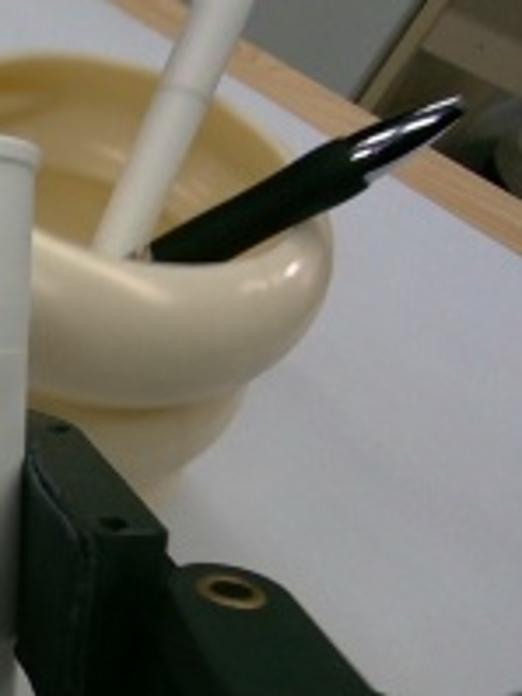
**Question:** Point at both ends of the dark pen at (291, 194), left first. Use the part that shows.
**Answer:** (154, 267) and (463, 104)

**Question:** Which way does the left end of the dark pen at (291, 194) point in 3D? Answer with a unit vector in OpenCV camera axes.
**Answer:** [-0.90, 0.43, 0.10]

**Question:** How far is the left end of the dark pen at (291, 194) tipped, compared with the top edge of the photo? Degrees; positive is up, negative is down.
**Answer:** -28

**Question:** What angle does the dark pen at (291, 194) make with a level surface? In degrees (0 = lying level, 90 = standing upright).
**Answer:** 50 degrees.

